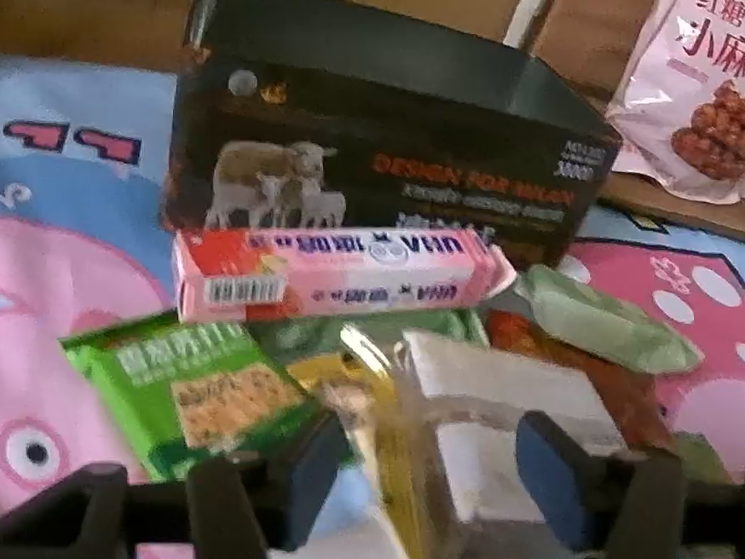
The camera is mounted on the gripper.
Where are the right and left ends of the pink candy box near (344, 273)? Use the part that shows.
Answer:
(515, 268) and (174, 279)
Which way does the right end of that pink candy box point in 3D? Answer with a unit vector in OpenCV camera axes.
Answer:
(0.92, -0.03, 0.38)
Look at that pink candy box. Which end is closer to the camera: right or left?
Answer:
left
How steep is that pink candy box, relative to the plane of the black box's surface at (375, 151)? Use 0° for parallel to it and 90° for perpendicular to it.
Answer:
8°
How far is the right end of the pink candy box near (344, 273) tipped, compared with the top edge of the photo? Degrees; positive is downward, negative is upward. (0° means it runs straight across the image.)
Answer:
-2
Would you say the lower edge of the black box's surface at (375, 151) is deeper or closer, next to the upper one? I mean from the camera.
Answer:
deeper
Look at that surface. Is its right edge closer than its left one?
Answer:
no
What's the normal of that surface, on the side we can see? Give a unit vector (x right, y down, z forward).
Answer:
(0.19, 0.62, -0.76)
